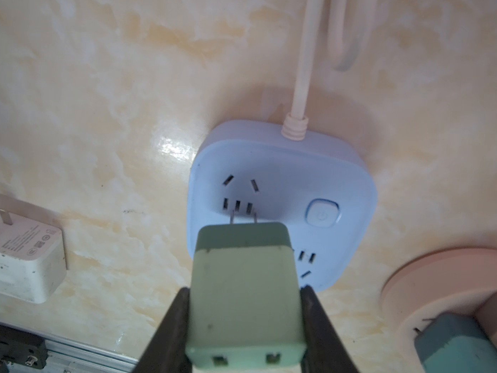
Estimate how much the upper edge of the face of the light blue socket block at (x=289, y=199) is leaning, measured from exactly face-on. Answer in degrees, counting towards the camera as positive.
37

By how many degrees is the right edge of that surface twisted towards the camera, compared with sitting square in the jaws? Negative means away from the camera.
7

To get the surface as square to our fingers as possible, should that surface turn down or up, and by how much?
turn it 3 degrees up

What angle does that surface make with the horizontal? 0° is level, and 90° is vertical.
1 degree

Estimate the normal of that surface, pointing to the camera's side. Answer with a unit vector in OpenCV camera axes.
[-0.09, 0.56, -0.82]

